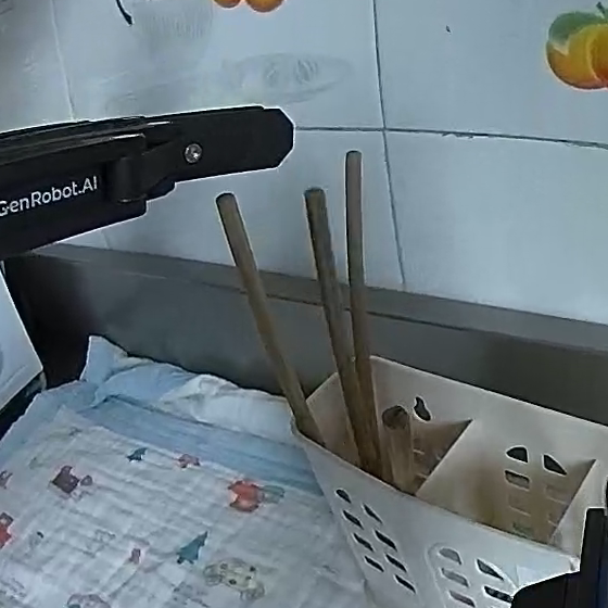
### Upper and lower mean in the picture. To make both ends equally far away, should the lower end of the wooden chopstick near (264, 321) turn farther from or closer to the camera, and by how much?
turn it closer to the camera by 30°

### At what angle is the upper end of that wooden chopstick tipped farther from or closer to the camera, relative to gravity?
farther by 2°

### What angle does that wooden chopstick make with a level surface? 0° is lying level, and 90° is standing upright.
87°

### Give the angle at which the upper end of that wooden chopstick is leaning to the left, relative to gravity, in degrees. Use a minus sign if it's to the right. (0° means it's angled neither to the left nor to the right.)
2

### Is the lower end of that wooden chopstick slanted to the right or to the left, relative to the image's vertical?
right

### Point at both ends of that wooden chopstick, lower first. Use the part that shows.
(314, 446) and (223, 193)

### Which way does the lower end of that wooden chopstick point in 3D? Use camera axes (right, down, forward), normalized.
[0.28, 0.83, 0.48]

